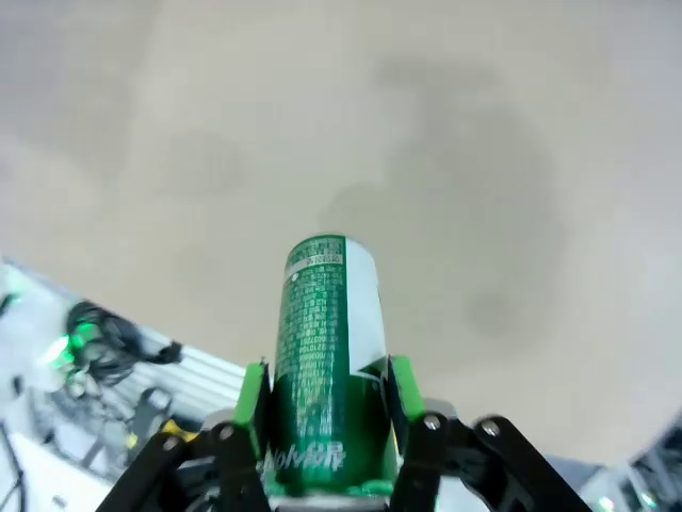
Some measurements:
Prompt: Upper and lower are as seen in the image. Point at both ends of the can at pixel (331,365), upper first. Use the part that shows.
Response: (331,235) and (333,496)

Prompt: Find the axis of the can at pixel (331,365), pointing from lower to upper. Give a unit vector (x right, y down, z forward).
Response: (-0.02, -0.70, 0.72)

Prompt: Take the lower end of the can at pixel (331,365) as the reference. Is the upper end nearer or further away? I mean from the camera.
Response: further away

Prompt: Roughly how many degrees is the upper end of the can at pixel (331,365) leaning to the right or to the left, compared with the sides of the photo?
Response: 0°

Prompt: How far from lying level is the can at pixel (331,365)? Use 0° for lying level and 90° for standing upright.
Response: 68°

